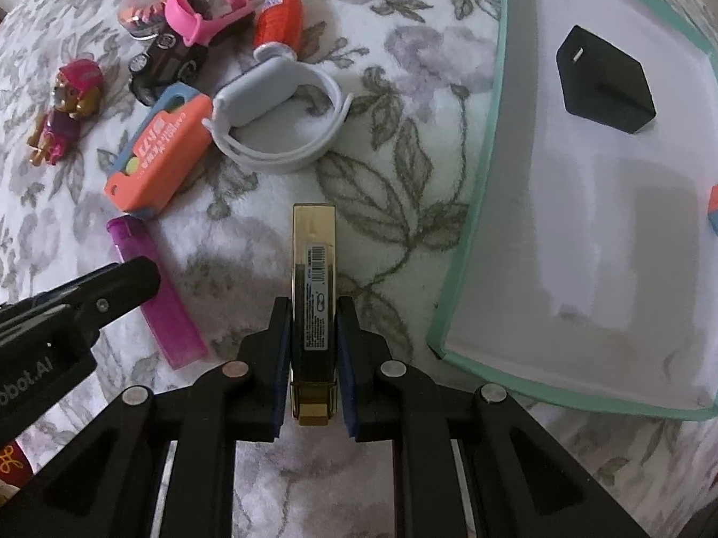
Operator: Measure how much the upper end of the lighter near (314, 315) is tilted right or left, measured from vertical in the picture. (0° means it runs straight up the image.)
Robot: 0°
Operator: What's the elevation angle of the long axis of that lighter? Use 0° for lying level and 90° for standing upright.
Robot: 4°
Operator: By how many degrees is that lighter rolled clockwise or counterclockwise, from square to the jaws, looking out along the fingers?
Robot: 0°
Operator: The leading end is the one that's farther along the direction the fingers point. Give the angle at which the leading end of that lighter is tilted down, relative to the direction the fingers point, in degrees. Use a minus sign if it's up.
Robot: -68
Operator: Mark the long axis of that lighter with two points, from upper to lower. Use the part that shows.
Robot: (315, 204) and (313, 425)
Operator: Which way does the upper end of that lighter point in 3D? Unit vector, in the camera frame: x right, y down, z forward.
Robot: x=0.00, y=-1.00, z=-0.01
